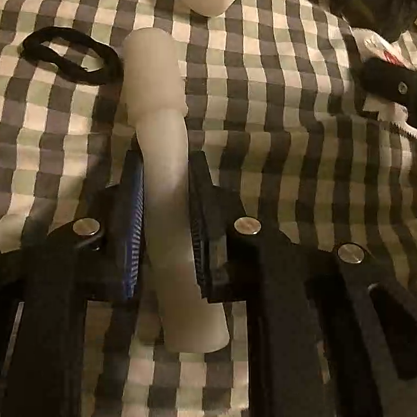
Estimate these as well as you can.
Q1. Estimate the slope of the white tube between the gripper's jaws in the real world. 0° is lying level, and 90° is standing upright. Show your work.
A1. Ends: upper (146, 28); lower (188, 355)
Axis, lower to upper (right, down, forward): (-0.15, -0.99, 0.00)
Up: (0.29, -0.16, -0.94)
Result: 7 degrees.

